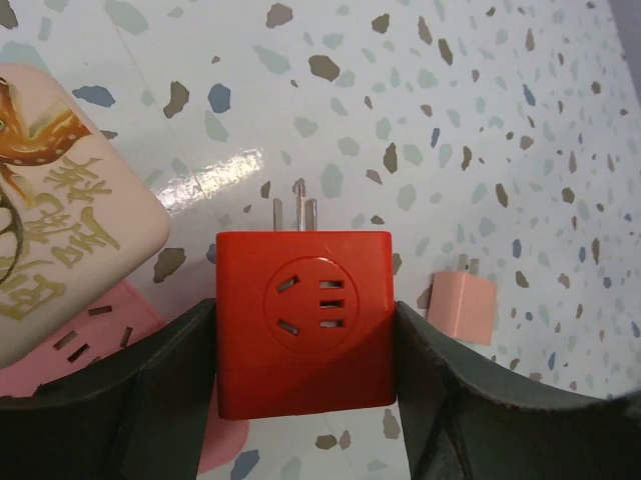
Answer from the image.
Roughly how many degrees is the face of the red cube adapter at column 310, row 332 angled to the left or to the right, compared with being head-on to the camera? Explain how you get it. Normal (right, down, forward): x=0.16, y=-0.10, z=-0.98
Result: 8° to the right
